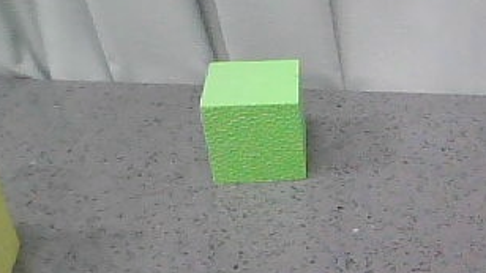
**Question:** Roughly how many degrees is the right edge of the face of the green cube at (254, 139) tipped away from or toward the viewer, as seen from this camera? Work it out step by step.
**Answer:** Normal (right, down, forward): x=-0.07, y=0.55, z=-0.83
Result: 4° toward the viewer

